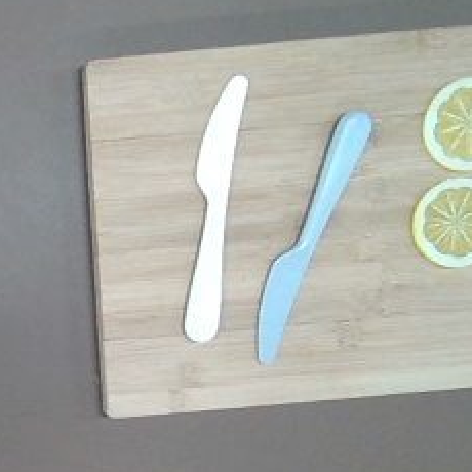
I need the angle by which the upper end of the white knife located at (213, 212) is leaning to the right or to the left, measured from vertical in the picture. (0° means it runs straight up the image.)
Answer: 5° to the right.
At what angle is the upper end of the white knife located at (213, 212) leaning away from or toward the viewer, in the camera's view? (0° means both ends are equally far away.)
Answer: 3° away from the viewer.
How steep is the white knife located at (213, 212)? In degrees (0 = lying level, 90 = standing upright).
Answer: 0°.
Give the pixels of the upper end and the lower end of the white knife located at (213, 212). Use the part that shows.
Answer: (226, 74) and (201, 342)
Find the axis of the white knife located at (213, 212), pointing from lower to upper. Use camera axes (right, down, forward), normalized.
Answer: [0.07, -1.00, 0.03]
